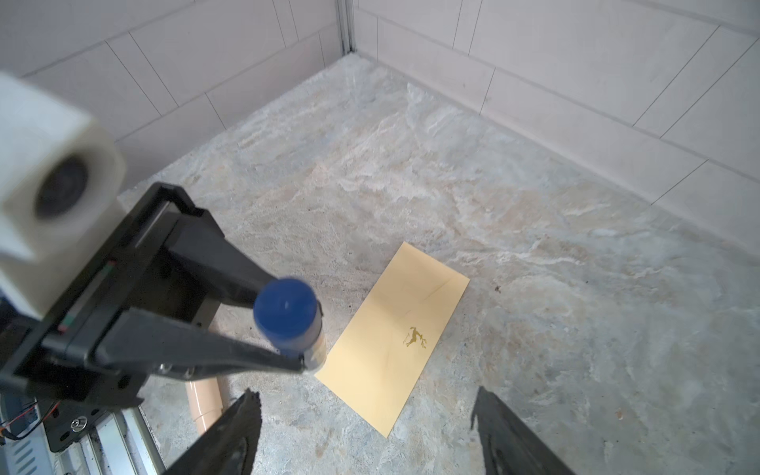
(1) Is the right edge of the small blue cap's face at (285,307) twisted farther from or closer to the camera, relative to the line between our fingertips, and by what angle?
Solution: 2 deg farther from the camera
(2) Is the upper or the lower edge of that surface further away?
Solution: the upper edge
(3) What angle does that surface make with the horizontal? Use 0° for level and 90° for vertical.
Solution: 8 deg
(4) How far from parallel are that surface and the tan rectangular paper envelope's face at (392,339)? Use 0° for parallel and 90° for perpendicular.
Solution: 8 deg
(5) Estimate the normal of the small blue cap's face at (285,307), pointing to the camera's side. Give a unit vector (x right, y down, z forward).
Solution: x=0.10, y=-0.46, z=-0.88
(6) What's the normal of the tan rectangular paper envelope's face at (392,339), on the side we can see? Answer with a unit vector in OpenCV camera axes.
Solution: x=-0.02, y=-0.53, z=-0.85
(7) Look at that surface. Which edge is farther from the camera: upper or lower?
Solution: the upper edge
